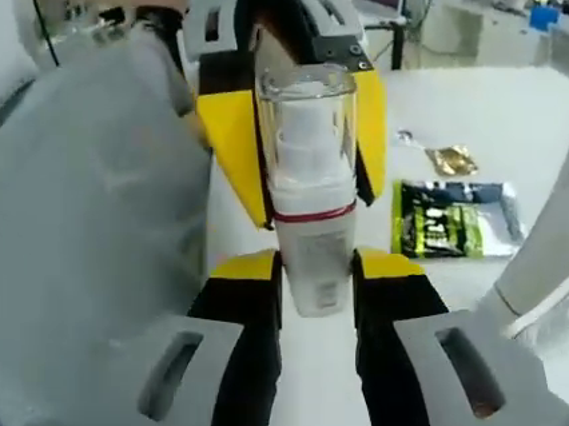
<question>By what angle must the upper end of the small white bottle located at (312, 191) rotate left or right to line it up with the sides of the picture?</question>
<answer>turn it 5° right</answer>
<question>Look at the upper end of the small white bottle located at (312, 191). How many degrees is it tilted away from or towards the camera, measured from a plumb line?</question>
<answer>11° away</answer>
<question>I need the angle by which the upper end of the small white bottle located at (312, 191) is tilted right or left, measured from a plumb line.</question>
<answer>2° left</answer>
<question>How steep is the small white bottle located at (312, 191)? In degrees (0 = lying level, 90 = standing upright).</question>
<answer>79°</answer>
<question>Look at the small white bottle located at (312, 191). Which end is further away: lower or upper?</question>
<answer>lower</answer>
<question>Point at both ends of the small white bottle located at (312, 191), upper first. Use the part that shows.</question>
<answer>(302, 66) and (322, 315)</answer>
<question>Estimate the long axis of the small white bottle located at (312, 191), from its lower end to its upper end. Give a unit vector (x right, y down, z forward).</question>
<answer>[-0.11, -0.81, -0.57]</answer>
